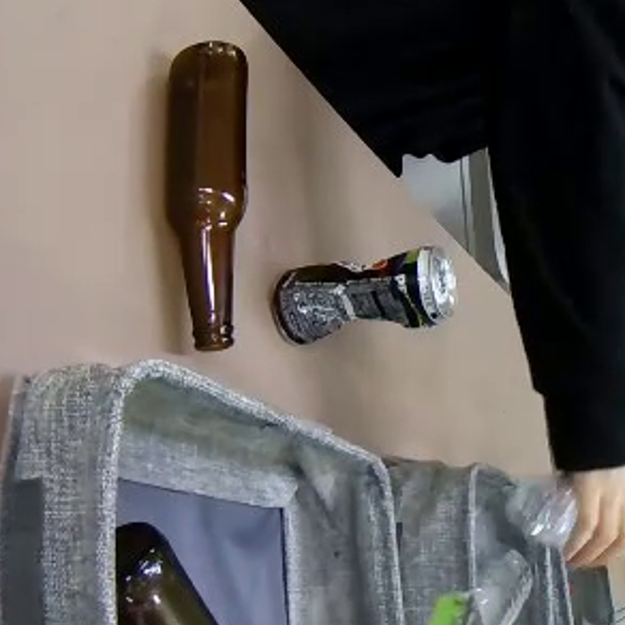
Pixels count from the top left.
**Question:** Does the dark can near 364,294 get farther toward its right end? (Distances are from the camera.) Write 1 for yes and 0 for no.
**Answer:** 0

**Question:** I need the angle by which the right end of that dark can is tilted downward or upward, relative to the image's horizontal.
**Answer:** Up by 8°.

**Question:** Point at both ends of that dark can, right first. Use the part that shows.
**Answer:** 455,282 and 272,307

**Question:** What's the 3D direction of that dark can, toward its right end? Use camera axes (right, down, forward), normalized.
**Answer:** x=0.87, y=-0.11, z=-0.49

